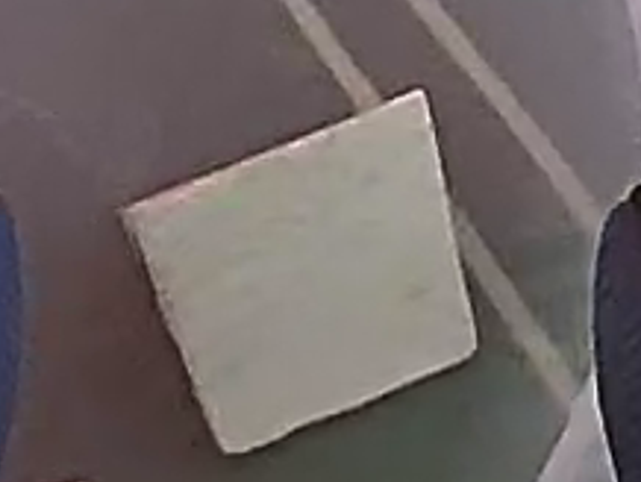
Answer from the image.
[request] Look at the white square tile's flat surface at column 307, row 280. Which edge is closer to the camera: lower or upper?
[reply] upper
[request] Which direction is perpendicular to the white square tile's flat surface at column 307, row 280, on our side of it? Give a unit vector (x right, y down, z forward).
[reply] x=0.31, y=0.65, z=-0.69
